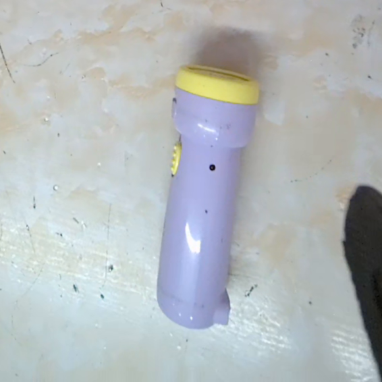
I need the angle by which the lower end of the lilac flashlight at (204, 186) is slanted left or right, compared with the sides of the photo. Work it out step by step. Ends: lower (189, 327); upper (216, 68)
Result: left by 6°
